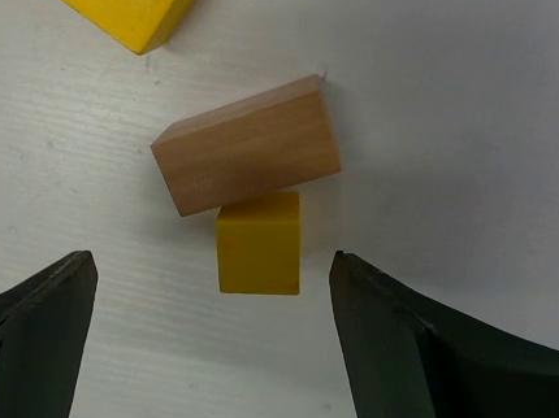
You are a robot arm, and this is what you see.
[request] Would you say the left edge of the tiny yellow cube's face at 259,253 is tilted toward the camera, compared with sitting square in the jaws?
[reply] no
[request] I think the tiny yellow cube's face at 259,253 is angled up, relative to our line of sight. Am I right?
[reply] no
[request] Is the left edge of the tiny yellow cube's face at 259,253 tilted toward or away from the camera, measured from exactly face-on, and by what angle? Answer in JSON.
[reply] {"direction": "away", "degrees": 5}
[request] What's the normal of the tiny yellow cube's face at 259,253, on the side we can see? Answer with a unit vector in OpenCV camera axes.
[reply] (-0.04, 0.37, -0.93)
